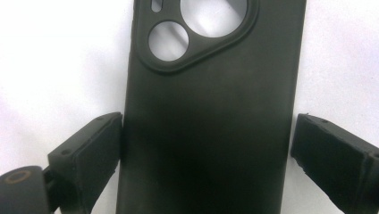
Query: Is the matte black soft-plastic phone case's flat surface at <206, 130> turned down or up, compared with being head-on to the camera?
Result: down
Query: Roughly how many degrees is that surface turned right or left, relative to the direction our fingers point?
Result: left by 2 degrees
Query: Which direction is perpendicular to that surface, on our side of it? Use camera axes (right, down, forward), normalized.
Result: [-0.03, 0.08, -1.00]
